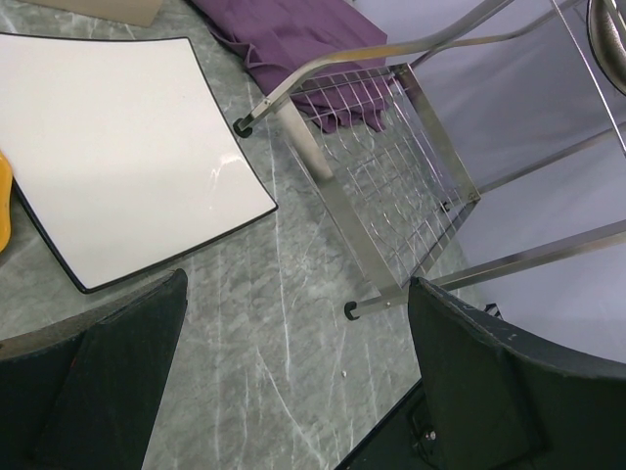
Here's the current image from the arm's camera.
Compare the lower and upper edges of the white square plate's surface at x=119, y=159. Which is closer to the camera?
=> Lower.
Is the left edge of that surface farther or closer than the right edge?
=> Closer.
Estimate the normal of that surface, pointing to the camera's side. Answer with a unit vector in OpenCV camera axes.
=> [0.67, -0.33, -0.66]
